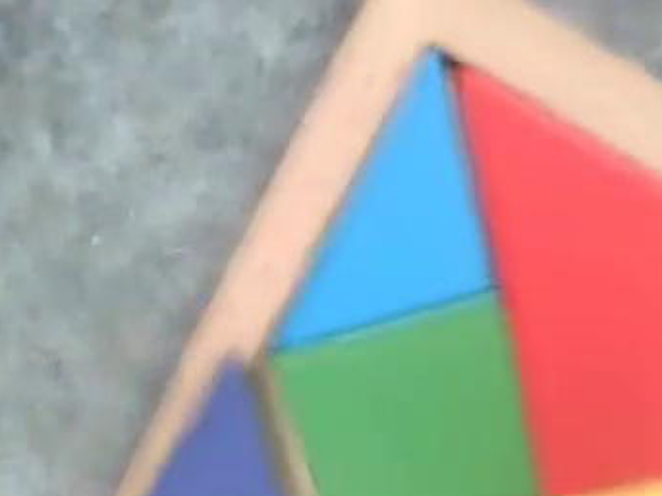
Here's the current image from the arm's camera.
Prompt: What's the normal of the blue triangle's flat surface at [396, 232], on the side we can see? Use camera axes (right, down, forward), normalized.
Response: (0.07, 0.25, -0.96)

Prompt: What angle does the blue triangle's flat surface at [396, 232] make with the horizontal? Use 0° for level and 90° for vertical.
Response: 1°

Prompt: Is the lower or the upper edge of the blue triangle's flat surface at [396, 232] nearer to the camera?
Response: The upper edge

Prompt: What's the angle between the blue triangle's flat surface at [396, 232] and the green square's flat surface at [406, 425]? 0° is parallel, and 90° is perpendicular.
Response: 1°

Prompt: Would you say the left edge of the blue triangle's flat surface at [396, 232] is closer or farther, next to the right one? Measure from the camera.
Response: Closer

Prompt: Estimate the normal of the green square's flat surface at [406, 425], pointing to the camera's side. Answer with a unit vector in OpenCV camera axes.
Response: (0.06, 0.25, -0.97)

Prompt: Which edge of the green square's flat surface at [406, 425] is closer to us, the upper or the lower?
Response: The upper edge

